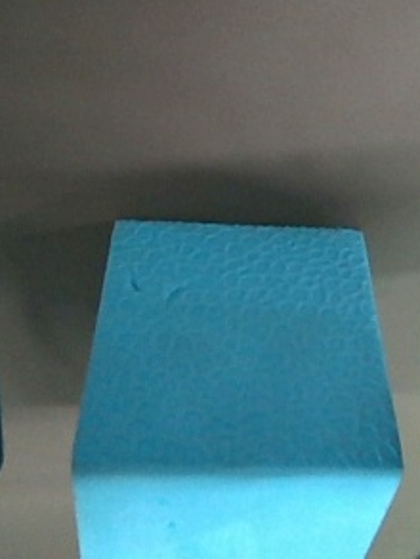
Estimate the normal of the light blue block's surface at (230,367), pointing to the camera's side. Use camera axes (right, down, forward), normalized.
x=0.03, y=-0.68, z=-0.73

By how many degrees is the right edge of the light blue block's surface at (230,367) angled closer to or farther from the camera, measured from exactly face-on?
Farther by 3 degrees.

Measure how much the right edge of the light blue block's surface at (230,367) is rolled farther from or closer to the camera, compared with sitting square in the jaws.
Farther by 5 degrees.

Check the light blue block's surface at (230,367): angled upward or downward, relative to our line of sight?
Up.

